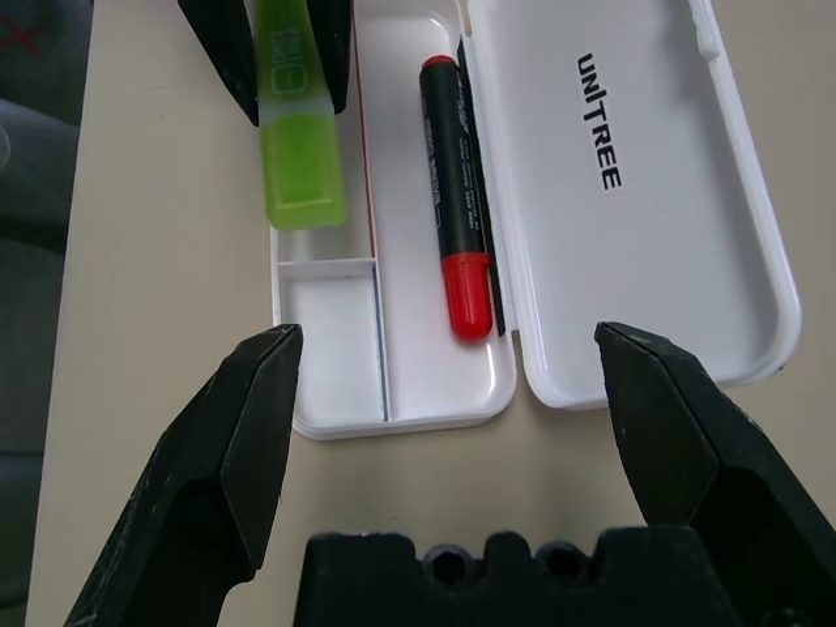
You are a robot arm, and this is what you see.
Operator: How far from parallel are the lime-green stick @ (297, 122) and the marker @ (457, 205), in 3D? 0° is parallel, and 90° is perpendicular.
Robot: 3°
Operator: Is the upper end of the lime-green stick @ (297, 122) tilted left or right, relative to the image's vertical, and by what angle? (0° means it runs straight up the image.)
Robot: Left by 6°
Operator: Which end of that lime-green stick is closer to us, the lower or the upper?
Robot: Lower
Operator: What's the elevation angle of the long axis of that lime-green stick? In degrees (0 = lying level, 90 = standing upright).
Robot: 0°
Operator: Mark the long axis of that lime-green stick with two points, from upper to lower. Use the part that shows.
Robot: (285, 0) and (309, 228)
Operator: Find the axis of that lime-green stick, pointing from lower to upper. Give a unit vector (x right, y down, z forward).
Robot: [-0.15, -0.96, 0.25]
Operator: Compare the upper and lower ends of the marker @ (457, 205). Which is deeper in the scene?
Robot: Upper
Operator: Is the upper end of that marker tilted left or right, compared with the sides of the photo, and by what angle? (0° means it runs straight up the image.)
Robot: Left by 8°
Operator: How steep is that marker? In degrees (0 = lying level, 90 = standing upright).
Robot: 2°
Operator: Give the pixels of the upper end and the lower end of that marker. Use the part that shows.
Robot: (436, 56) and (476, 342)
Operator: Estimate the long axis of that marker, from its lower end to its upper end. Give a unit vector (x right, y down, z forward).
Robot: [-0.11, -0.97, 0.23]
